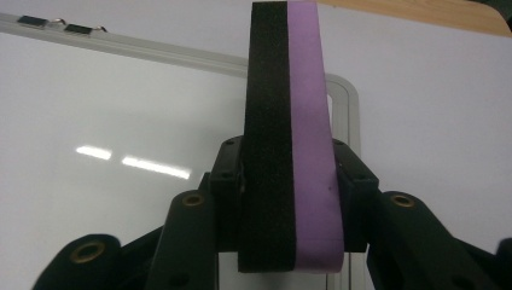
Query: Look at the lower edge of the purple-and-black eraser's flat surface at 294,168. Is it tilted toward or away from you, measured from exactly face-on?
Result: toward me
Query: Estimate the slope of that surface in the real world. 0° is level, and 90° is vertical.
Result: 6°
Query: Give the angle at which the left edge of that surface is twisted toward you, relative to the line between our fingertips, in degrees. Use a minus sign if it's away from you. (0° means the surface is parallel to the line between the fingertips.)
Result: 0
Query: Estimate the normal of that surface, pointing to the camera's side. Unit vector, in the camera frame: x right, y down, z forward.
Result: (0.02, -0.47, -0.88)
